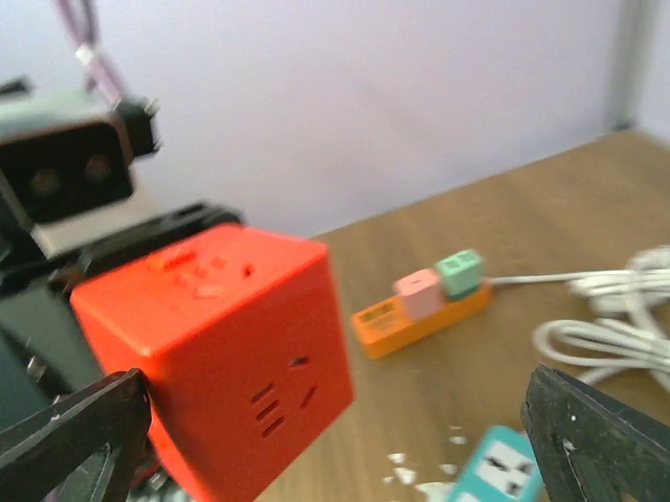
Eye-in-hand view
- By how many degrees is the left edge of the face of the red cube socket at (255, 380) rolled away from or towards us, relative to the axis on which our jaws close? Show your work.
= Normal (right, down, forward): [0.72, 0.18, -0.68]
Line between the fingertips: [1.00, -0.01, -0.01]
Result: 46° towards
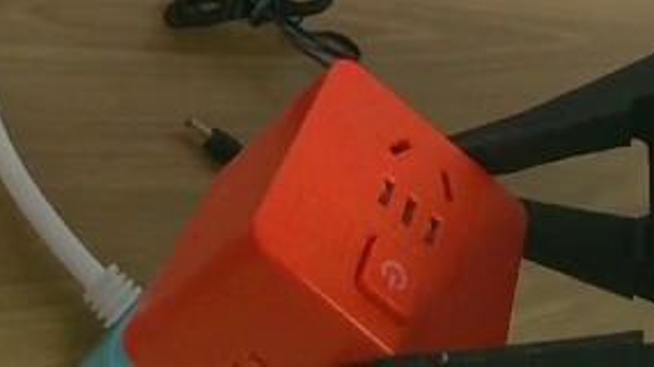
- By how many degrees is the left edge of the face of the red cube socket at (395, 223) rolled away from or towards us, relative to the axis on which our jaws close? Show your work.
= Normal (right, down, forward): [0.55, -0.44, -0.71]
Line between the fingertips: [1.00, -0.02, 0.03]
Result: 33° towards
